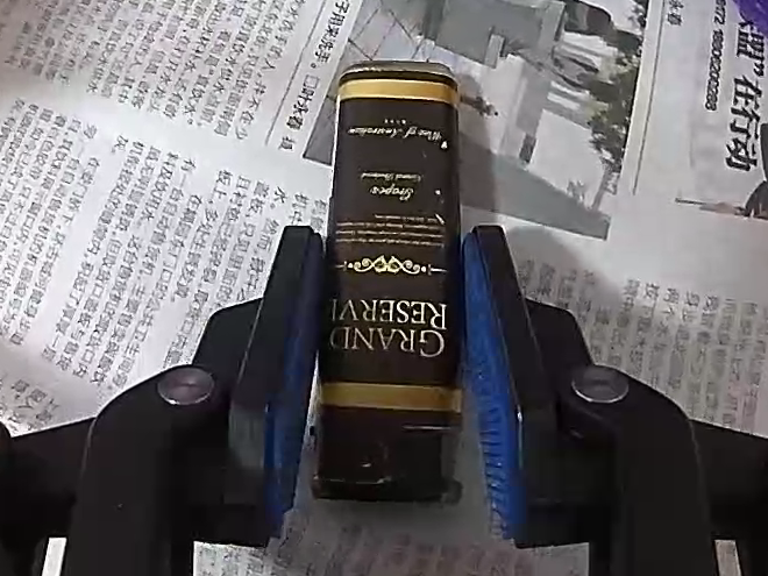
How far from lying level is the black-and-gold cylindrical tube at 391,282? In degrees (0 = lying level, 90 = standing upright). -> 1 degree
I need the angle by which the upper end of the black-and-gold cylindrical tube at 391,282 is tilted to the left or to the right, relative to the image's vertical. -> to the right by 3 degrees
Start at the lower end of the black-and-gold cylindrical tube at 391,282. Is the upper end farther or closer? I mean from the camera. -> farther
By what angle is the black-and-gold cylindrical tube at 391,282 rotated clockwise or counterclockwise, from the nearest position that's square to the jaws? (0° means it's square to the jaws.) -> clockwise by 4 degrees
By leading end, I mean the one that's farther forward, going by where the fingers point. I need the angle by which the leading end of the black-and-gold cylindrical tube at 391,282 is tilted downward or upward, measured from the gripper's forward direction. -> upward by 46 degrees
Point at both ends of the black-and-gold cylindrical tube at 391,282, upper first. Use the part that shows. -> 402,62 and 380,500
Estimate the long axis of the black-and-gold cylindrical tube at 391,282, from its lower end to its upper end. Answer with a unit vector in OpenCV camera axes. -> [0.05, -0.98, 0.20]
